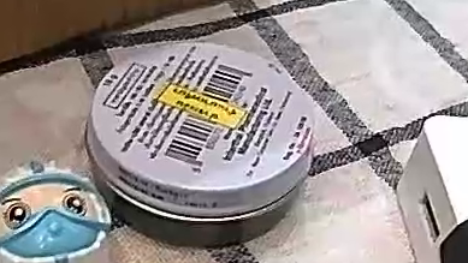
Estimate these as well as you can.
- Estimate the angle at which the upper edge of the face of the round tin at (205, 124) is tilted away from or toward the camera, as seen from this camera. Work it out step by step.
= Normal (right, down, forward): (0.11, -0.72, -0.69)
Result: 47 degrees away
